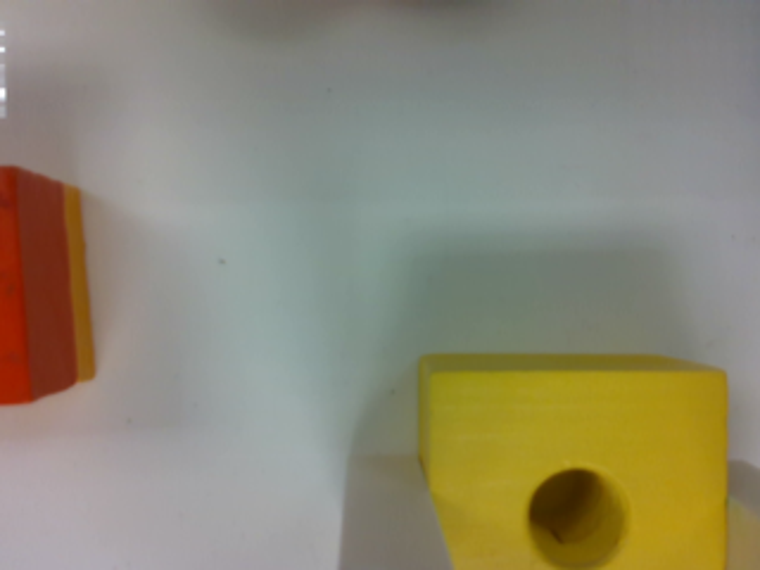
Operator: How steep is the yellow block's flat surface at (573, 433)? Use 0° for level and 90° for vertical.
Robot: 2°
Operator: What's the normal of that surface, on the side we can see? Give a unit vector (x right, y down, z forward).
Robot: [-0.02, 0.01, -1.00]
